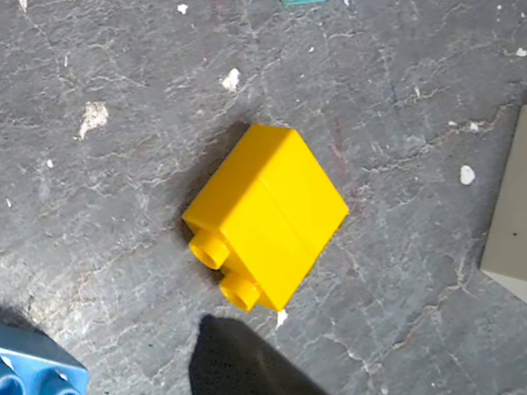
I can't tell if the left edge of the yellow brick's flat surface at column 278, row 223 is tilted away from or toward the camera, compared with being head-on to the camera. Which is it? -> Toward the camera
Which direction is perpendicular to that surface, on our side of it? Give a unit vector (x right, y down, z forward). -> x=0.72, y=0.12, z=-0.68
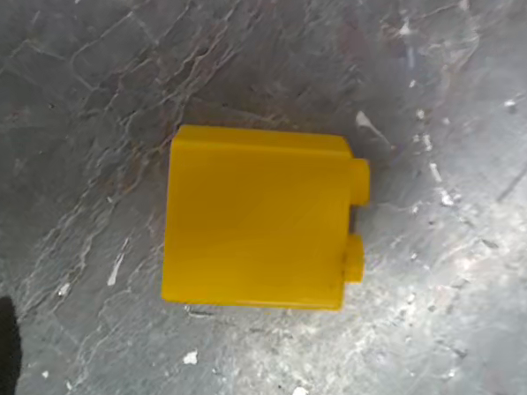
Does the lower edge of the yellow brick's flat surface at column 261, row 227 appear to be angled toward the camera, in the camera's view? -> No
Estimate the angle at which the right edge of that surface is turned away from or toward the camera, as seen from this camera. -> 0 degrees
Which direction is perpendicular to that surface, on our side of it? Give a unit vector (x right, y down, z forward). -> x=0.00, y=0.30, z=-0.95
